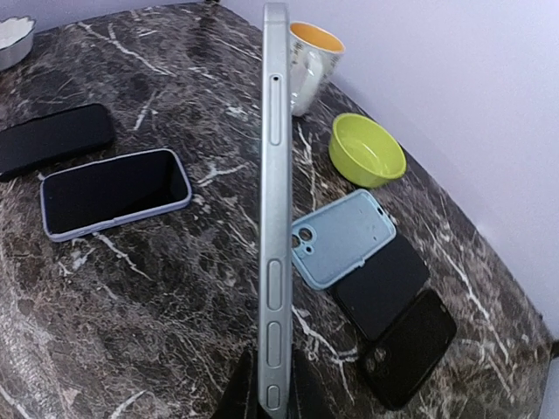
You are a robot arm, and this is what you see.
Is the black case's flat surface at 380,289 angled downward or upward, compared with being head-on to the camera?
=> upward
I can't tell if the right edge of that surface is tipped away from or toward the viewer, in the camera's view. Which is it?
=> away from the viewer
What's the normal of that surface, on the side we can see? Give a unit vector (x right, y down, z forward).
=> x=0.35, y=-0.52, z=-0.77
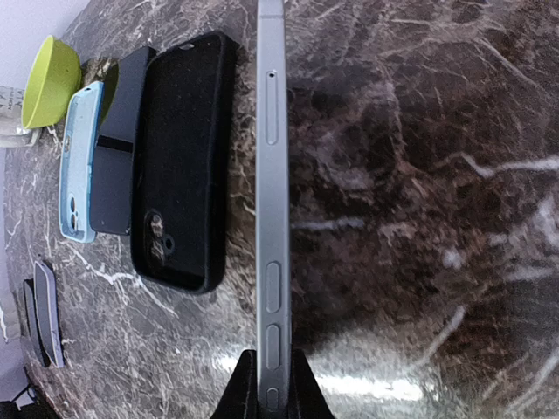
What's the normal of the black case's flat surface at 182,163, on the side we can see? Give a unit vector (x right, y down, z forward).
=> x=-0.51, y=0.01, z=-0.86
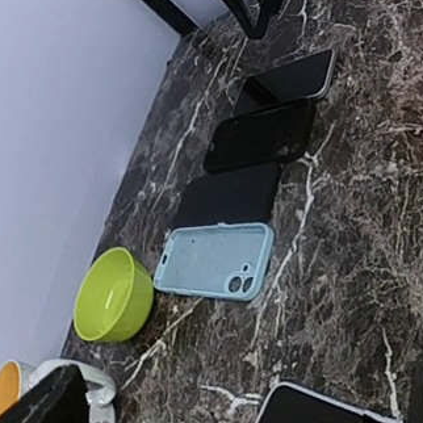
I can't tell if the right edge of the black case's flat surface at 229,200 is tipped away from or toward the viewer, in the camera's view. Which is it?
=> toward the viewer
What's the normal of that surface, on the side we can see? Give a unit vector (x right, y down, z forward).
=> x=-0.68, y=-0.45, z=-0.57
